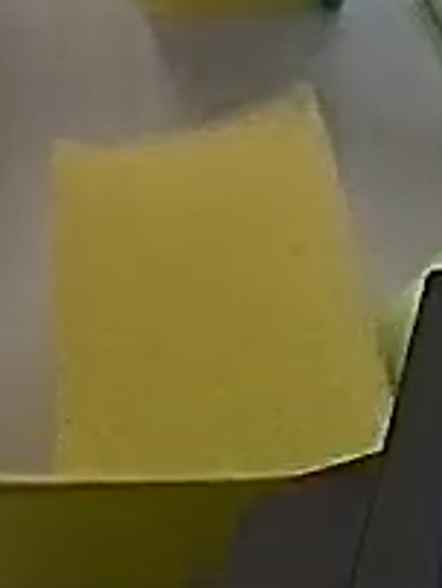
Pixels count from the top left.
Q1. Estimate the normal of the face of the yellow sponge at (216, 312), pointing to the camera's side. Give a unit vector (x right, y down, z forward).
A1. [-0.09, -0.47, -0.88]

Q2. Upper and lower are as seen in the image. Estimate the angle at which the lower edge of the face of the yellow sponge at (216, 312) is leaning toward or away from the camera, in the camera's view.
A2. 27 degrees toward

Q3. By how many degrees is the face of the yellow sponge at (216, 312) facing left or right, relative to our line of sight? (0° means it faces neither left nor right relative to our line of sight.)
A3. 6 degrees left

